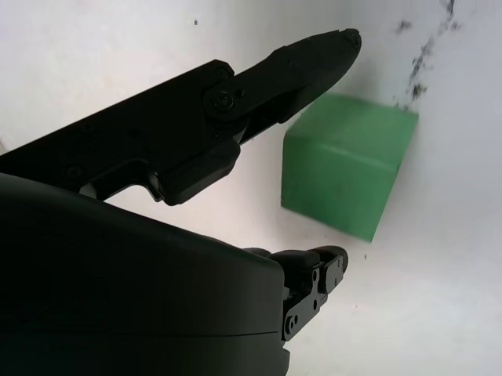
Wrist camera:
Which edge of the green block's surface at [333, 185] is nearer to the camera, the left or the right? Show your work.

Normal (right, down, forward): (-0.54, 0.54, -0.64)
Result: the right edge

